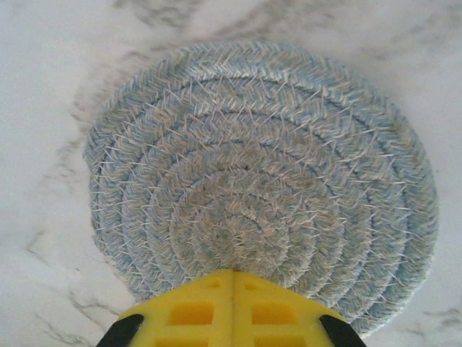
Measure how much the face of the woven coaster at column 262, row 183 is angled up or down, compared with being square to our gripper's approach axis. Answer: Up by 5 degrees
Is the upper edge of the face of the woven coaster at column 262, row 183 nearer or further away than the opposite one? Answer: Nearer
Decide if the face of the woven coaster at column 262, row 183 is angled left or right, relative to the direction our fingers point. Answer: Left
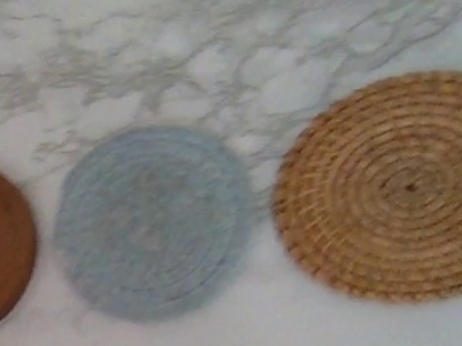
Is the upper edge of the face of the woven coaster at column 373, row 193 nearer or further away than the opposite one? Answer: Further away
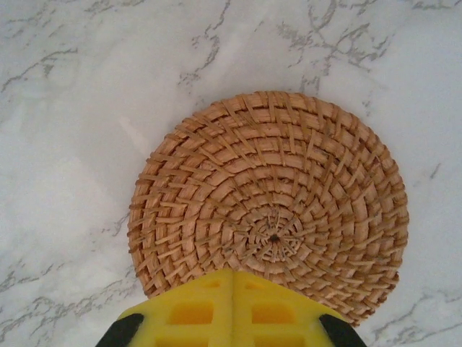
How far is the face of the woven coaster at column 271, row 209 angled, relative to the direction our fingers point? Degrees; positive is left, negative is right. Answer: -1
